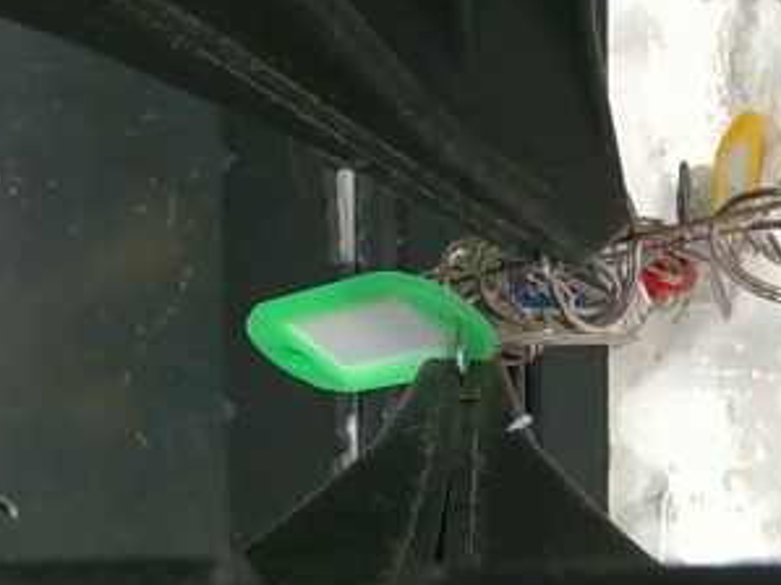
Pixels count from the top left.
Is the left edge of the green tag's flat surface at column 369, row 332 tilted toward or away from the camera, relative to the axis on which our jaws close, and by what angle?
22 degrees away
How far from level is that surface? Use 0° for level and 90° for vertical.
42 degrees
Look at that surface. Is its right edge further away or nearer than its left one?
Nearer
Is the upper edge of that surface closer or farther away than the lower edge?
Closer
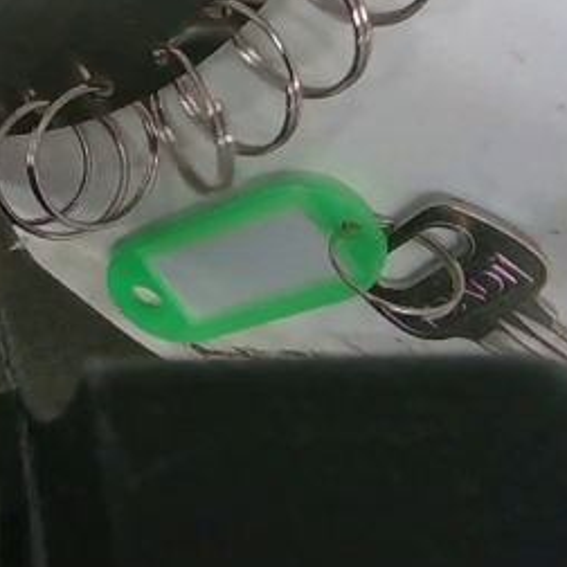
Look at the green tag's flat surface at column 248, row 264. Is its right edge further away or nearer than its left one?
Nearer
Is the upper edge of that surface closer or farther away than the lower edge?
Closer
